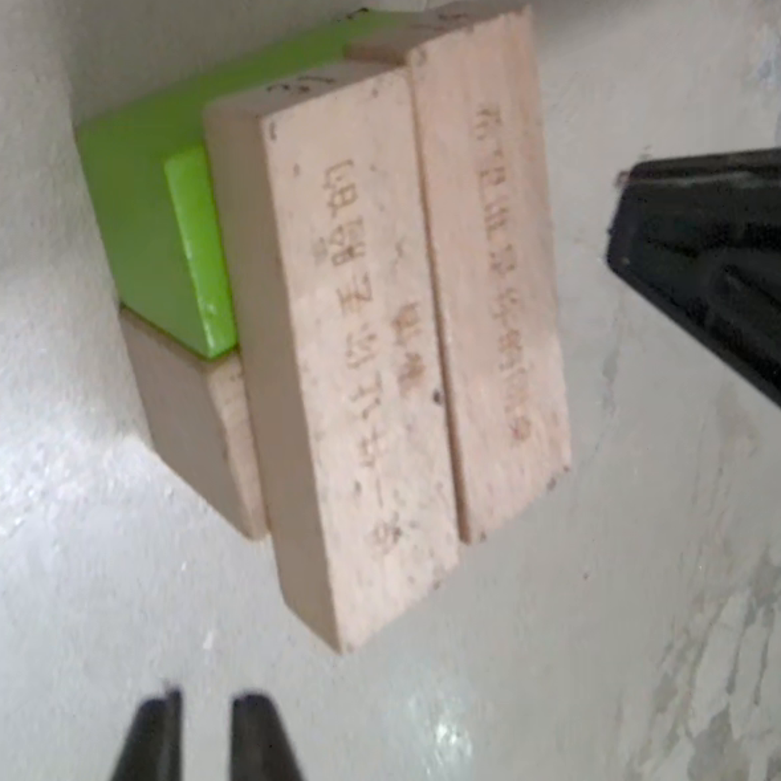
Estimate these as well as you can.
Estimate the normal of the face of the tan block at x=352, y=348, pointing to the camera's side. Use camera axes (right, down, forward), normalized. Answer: [0.67, 0.32, -0.67]
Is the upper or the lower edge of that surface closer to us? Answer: upper
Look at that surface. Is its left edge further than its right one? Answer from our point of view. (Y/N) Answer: N
